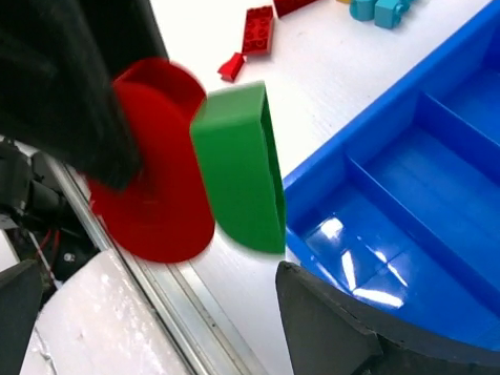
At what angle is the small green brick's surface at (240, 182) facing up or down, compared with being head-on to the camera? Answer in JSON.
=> {"direction": "down", "degrees": 29}
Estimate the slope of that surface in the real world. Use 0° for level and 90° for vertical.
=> 51°
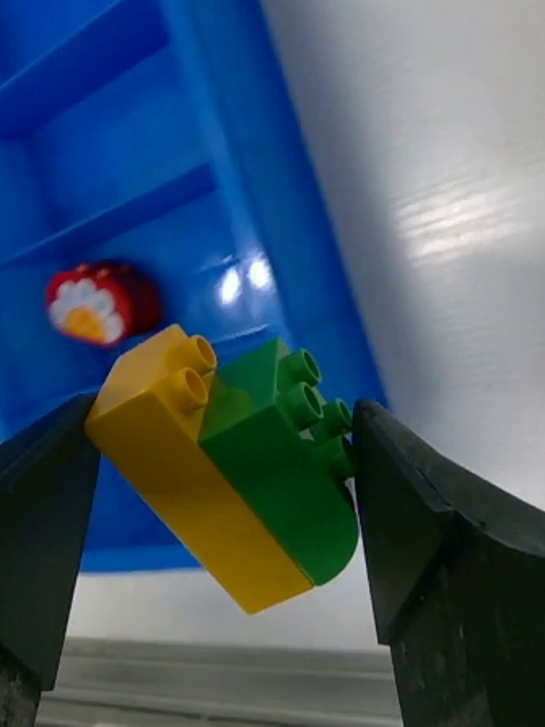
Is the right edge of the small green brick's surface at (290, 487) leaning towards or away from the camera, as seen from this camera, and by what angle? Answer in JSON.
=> {"direction": "towards", "degrees": 1}
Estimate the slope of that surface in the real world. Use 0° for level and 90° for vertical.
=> 28°
